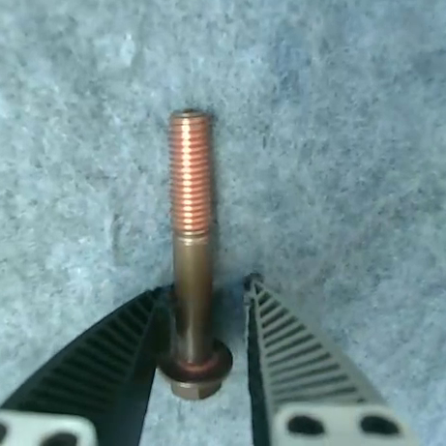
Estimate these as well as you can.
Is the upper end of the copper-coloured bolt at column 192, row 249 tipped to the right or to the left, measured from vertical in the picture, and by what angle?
2° to the left
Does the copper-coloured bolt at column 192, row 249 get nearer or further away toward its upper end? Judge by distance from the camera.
Nearer
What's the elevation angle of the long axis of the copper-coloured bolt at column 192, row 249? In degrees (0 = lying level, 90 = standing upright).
8°
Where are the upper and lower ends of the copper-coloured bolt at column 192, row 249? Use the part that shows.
column 187, row 109 and column 198, row 398
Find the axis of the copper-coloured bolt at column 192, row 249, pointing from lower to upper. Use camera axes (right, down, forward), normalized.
x=-0.01, y=-0.94, z=-0.33
